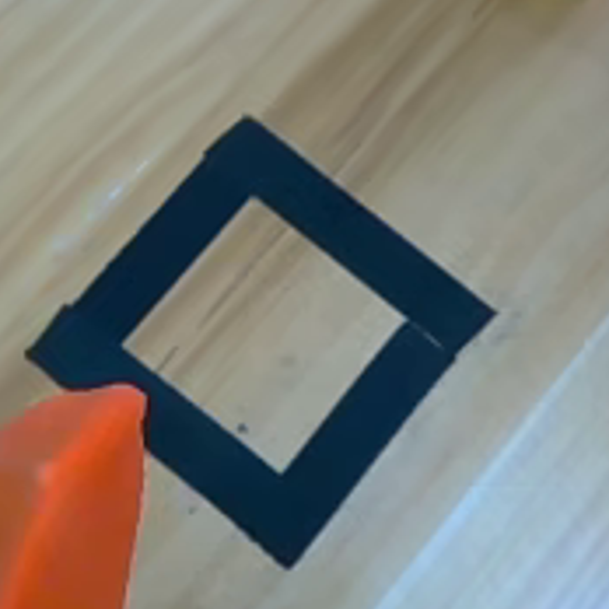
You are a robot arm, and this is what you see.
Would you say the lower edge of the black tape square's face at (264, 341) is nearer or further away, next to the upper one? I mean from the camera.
nearer
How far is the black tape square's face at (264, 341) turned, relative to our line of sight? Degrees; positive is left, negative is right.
3
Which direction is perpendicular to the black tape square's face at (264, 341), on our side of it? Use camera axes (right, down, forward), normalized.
[-0.02, -0.27, -0.96]
